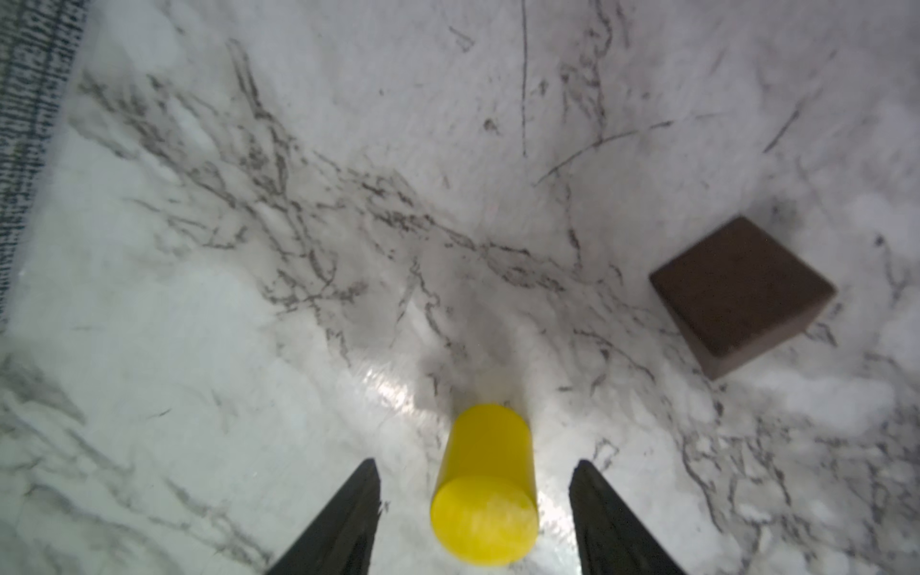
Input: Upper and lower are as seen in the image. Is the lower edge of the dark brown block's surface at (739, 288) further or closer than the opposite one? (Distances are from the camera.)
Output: closer
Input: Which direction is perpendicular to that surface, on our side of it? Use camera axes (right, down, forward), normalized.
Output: x=-0.53, y=-0.39, z=-0.75
